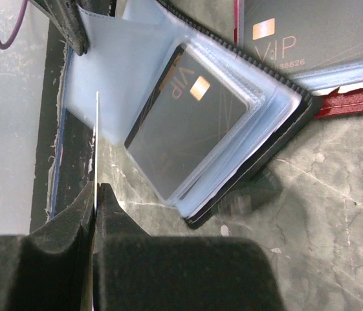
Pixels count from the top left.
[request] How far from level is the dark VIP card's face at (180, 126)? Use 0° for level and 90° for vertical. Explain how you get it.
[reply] Normal (right, down, forward): [-0.62, 0.06, -0.78]
Up: [-0.59, -0.03, -0.81]
Result: 6 degrees
